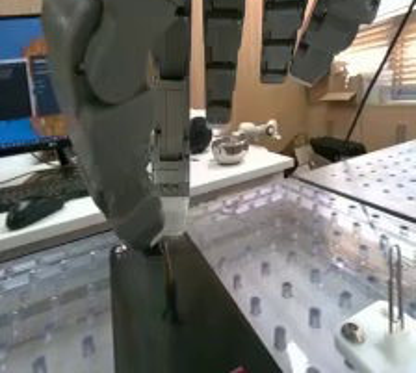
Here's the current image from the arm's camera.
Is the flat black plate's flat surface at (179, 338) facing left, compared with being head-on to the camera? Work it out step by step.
Normal (right, down, forward): x=-0.10, y=-0.96, z=-0.26
Result: Yes

